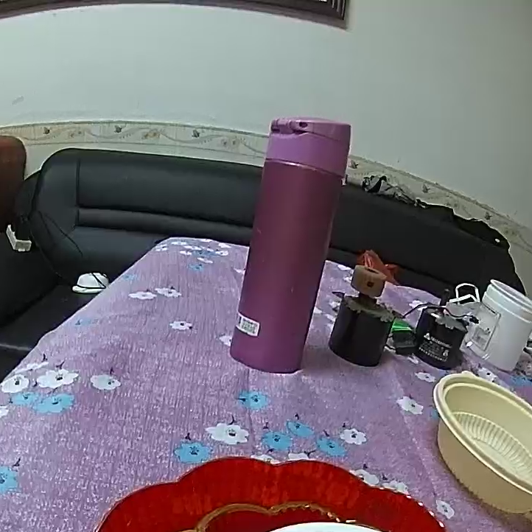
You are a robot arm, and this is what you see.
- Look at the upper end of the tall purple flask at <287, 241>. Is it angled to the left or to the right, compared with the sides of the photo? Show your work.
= Ends: upper <311, 114>; lower <258, 370>
Result: Right.
